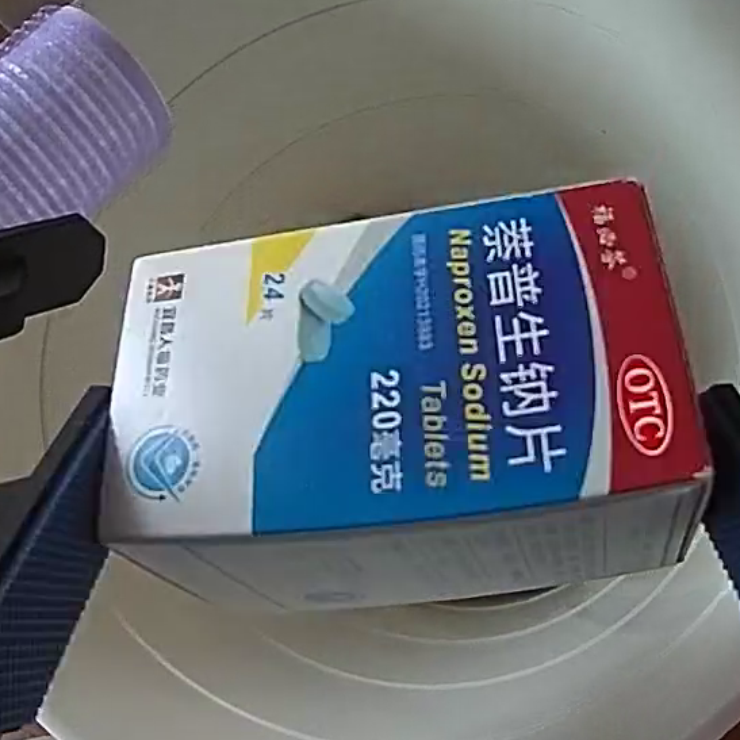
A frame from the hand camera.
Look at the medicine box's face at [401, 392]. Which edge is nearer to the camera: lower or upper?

lower

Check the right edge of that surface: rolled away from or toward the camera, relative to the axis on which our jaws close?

toward

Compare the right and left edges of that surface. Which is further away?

left

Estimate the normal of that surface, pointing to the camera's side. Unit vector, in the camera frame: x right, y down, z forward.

(-0.25, -0.42, -0.87)

